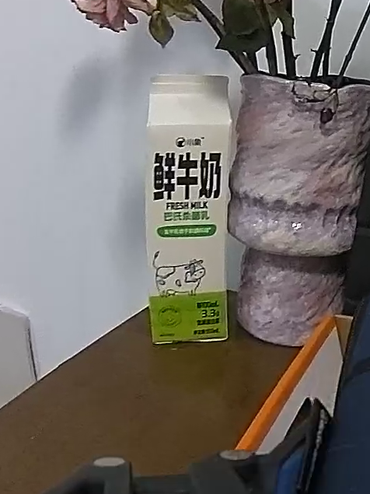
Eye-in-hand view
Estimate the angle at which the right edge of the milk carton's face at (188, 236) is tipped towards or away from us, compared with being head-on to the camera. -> away from us by 3°
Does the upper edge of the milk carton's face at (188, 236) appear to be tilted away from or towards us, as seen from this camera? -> towards us
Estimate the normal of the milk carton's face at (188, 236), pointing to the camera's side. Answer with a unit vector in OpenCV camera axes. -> (0.05, 0.32, -0.95)
